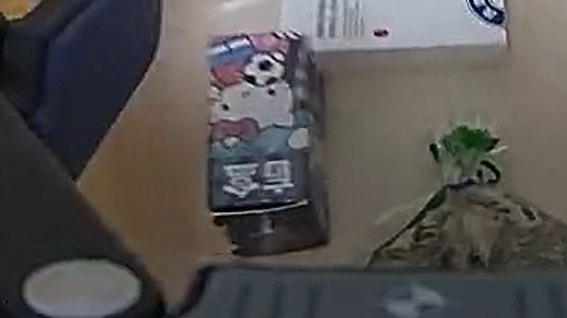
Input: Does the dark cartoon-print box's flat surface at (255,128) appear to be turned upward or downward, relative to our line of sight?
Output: upward
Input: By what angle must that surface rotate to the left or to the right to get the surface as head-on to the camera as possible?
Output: turn it to the right by 11°
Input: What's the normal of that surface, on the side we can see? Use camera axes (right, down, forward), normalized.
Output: (-0.15, -0.50, -0.85)
